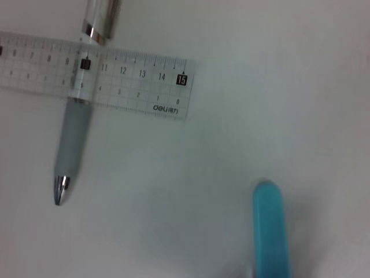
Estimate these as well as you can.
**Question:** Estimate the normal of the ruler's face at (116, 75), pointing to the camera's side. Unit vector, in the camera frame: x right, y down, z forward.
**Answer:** [-0.20, -0.04, -0.98]

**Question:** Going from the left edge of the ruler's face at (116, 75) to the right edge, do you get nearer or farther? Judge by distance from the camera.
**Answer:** Nearer.

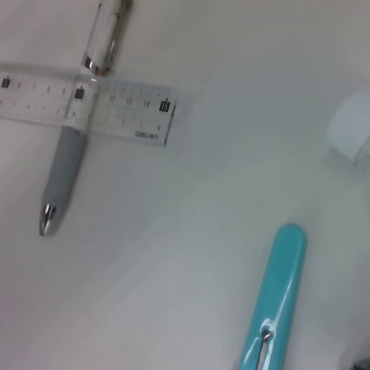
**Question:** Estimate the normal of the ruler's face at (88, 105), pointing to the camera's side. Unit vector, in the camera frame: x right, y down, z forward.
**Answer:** [-0.48, -0.19, -0.86]

